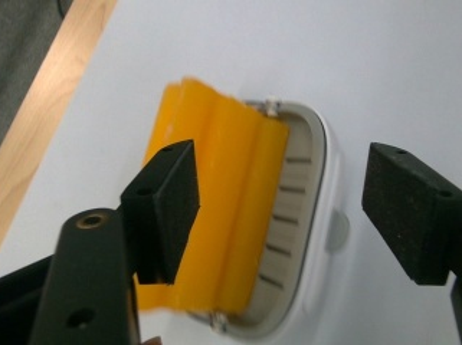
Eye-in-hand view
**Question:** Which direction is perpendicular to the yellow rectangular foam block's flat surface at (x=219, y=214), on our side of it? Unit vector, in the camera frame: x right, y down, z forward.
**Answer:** [0.51, -0.05, -0.86]

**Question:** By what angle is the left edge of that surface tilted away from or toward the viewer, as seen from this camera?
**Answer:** toward by 29 degrees

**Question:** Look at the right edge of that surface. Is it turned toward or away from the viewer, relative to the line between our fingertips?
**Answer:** away

